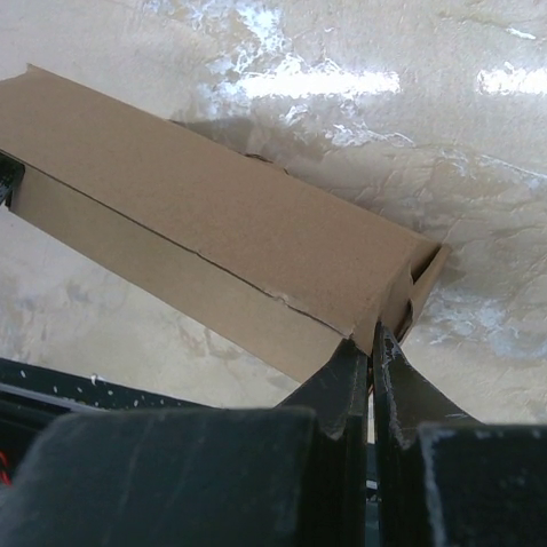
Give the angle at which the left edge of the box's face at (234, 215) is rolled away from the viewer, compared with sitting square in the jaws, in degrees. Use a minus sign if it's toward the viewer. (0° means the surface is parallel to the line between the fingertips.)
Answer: -3
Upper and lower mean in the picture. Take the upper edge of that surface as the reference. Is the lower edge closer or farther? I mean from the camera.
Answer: Closer
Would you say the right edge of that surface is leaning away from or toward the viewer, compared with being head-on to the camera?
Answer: Toward
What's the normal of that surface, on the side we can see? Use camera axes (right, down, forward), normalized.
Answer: (-0.13, -0.62, -0.78)
